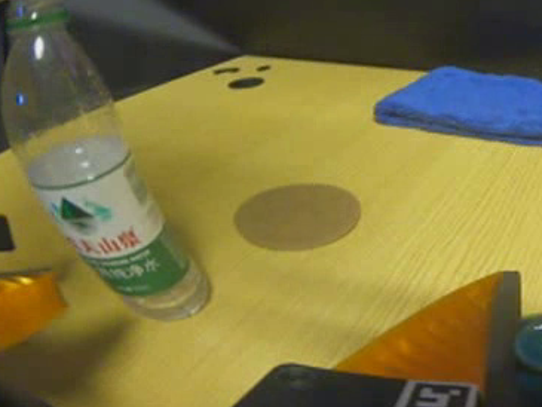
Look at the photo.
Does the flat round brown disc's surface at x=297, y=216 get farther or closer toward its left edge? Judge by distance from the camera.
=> Farther
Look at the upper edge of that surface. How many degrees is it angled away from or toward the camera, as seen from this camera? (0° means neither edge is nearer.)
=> 53 deg away
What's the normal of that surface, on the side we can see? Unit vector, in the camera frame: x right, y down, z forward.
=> [-0.17, -0.81, -0.56]
